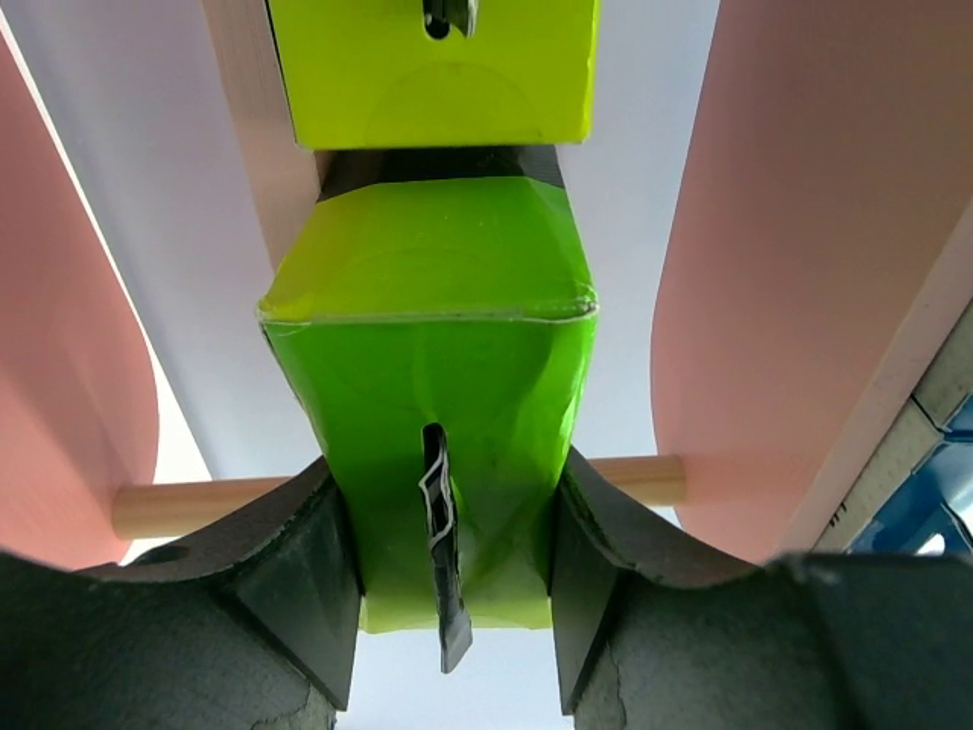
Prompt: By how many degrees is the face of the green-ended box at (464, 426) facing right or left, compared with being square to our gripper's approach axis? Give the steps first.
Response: Normal (right, down, forward): [0.05, 0.59, -0.80]
Fingers: [0.01, -0.77, 0.64]
Result: 4° right

